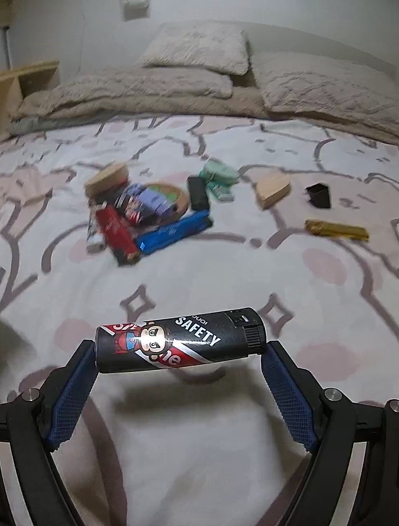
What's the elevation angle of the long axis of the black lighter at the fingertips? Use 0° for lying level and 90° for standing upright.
1 deg
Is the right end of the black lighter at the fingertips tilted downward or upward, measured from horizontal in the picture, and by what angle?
up by 9 deg
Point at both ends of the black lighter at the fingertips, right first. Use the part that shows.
column 264, row 327 and column 93, row 354
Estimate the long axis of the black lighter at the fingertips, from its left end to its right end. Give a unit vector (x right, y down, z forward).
(0.98, -0.14, 0.14)
